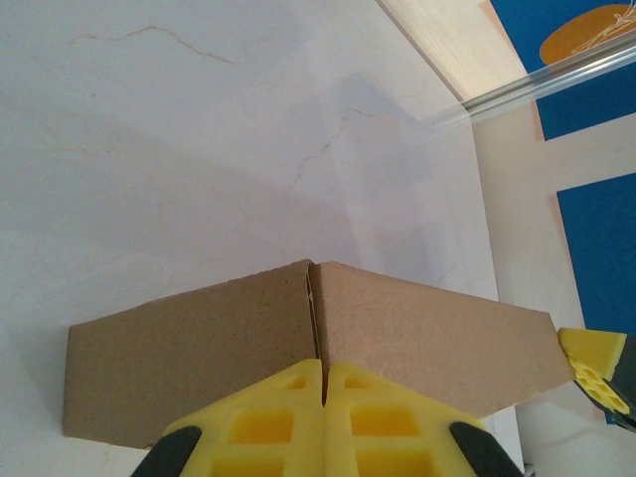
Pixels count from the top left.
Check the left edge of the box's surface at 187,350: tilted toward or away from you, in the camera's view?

away from me

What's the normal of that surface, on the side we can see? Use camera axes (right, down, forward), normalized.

[-0.60, -0.16, -0.78]

